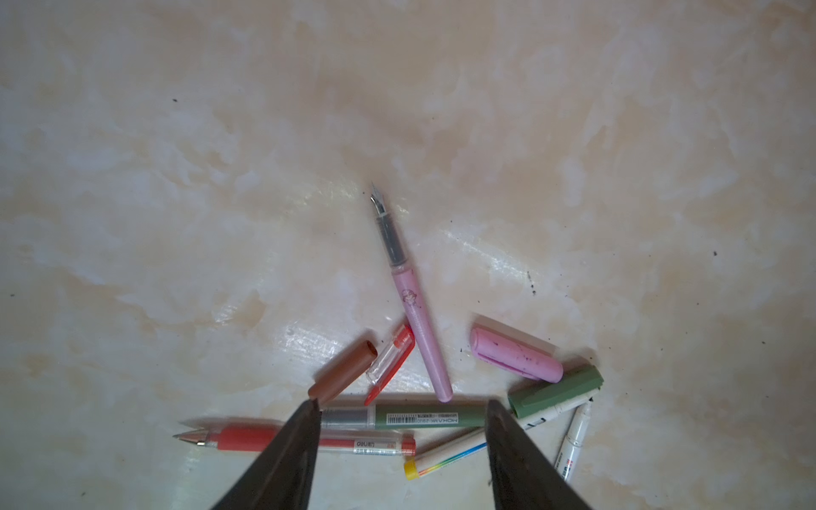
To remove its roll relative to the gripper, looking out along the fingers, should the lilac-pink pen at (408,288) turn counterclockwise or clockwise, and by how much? Turn it 21° clockwise
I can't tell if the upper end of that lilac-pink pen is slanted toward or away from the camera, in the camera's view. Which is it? Toward the camera
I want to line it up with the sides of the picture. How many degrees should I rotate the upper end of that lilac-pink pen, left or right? Turn it 19° right
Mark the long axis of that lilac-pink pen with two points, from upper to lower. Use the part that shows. (371,185) and (447,401)
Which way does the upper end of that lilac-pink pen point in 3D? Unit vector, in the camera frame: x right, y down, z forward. (-0.34, -0.92, -0.20)
